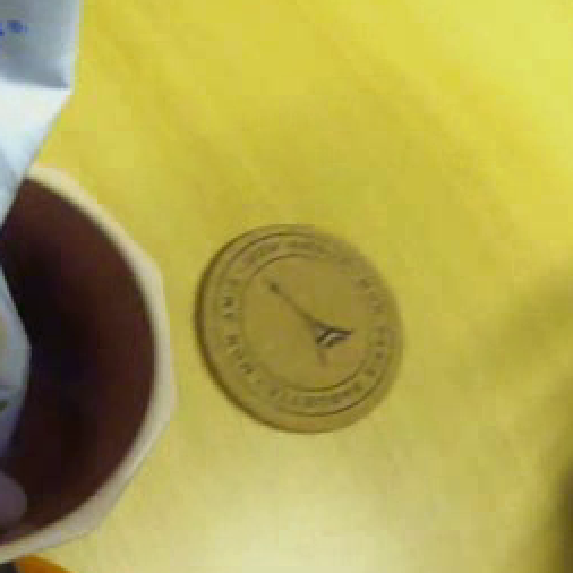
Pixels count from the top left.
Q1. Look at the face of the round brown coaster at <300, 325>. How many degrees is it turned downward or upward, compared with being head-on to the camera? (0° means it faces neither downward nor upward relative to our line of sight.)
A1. Up by 19 degrees

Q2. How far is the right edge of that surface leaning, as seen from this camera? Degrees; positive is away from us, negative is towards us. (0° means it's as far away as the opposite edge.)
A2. 29

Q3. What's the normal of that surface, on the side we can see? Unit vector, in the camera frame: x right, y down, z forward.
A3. x=0.45, y=-0.34, z=-0.83

